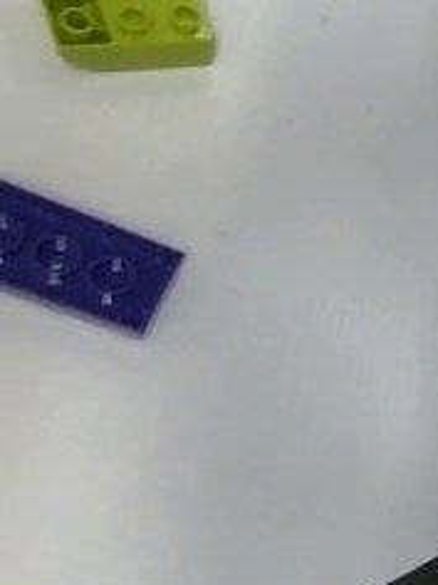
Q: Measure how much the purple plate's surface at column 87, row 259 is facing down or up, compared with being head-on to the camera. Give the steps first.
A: Normal (right, down, forward): x=0.04, y=-0.20, z=-0.98
Result: 13° up
